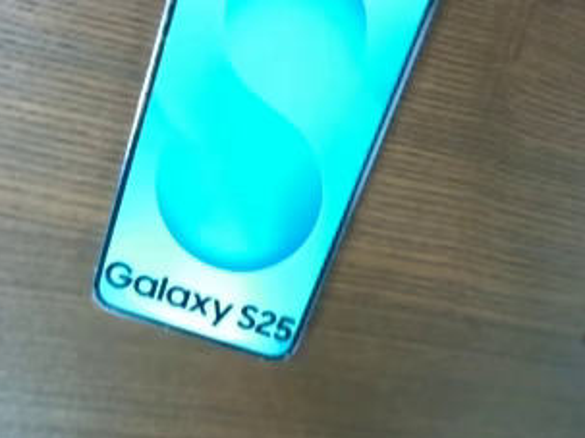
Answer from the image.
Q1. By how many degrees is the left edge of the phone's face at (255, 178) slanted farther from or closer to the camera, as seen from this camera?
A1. 0°.

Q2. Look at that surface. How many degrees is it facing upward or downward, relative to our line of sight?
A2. Down by 9°.

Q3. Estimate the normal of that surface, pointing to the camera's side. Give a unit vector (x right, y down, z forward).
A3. [0.05, 0.21, -0.98]

